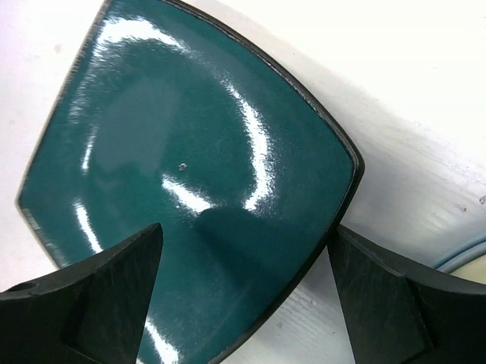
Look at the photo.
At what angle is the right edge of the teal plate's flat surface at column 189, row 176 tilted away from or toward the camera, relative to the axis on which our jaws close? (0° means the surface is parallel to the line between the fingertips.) 20 deg toward the camera
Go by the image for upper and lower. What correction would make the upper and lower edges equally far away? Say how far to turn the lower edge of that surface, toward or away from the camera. turn it 2 deg toward the camera
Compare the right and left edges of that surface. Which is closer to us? the right edge
